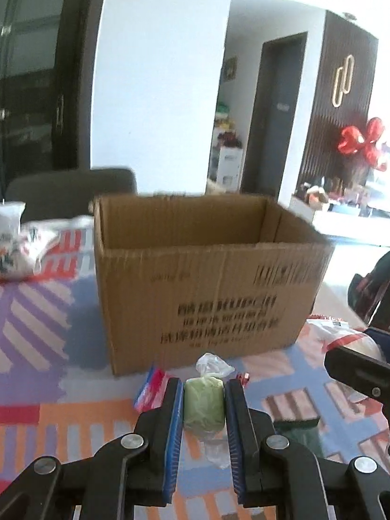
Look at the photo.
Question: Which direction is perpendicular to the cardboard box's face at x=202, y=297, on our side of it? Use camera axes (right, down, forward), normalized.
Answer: [0.28, 0.51, -0.81]

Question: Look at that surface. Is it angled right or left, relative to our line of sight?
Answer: right

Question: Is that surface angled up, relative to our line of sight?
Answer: no

